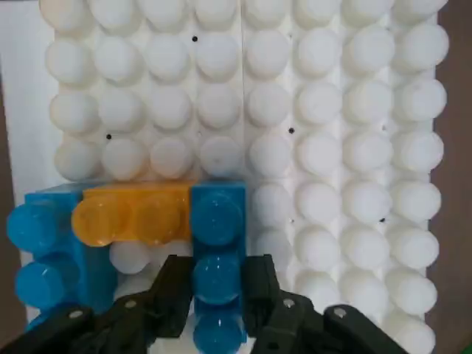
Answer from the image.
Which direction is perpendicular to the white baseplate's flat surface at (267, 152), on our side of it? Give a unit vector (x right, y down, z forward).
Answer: x=-0.03, y=0.09, z=-1.00
